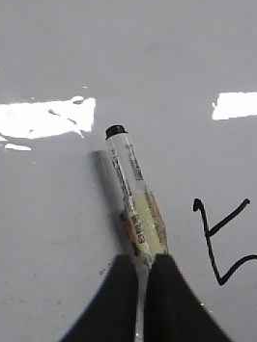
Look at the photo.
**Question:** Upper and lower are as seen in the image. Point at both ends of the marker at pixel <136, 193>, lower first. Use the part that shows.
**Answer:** <159, 263> and <114, 125>

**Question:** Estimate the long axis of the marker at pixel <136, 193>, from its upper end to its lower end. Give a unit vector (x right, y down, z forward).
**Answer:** x=0.30, y=0.93, z=-0.21

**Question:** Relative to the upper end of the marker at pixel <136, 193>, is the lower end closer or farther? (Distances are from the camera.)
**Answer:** closer

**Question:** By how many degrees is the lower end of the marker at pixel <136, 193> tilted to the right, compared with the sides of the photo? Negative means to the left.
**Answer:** 18

